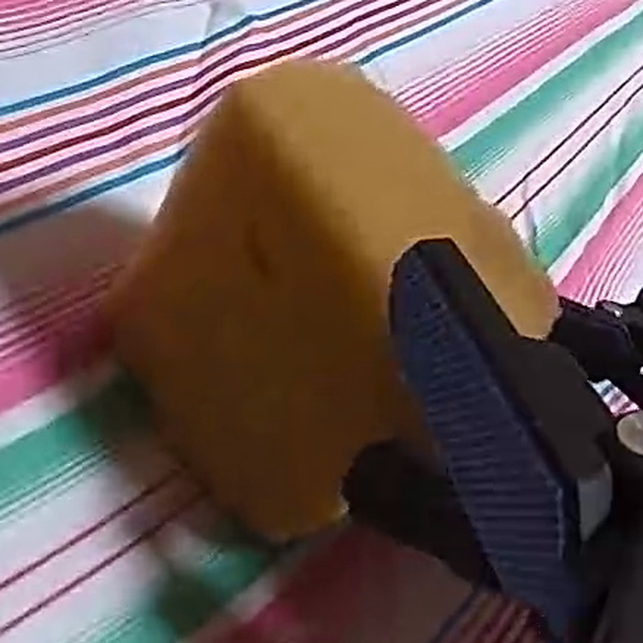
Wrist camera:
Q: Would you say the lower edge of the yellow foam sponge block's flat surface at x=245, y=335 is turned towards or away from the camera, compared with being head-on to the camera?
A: Away
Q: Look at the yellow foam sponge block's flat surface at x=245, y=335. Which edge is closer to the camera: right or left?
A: Right
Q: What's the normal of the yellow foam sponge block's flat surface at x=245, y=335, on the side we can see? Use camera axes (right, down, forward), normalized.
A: (-0.57, 0.37, -0.74)
